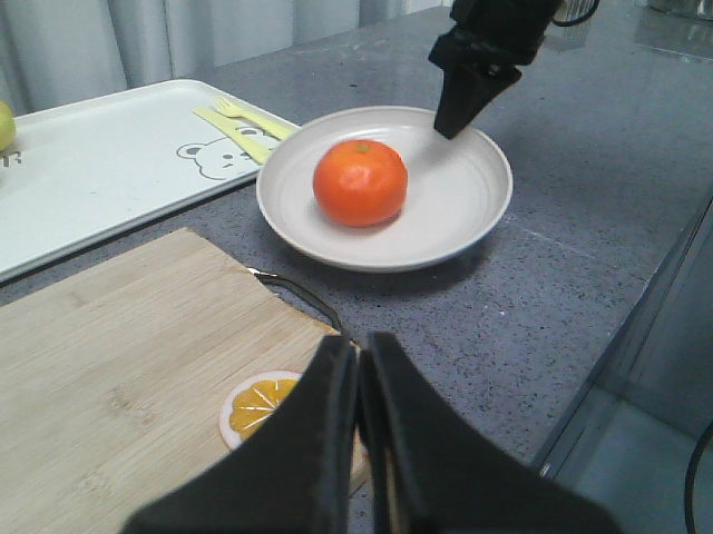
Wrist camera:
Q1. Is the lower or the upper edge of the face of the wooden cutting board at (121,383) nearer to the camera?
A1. the lower edge

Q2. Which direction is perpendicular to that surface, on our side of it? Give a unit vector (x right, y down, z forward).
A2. [0.03, -0.78, -0.62]

